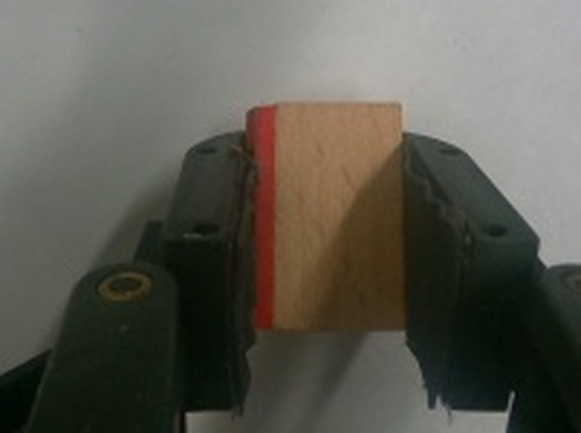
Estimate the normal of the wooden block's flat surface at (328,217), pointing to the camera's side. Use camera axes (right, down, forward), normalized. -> (0.08, -0.04, -1.00)
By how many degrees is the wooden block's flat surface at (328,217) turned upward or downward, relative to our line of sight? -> Upward by 2 degrees.
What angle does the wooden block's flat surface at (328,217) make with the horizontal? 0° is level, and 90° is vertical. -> 4 degrees.
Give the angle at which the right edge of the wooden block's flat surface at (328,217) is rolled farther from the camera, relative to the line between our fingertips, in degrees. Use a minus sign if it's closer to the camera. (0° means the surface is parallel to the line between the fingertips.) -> 2
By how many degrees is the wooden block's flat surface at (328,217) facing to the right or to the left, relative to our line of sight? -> To the right by 8 degrees.
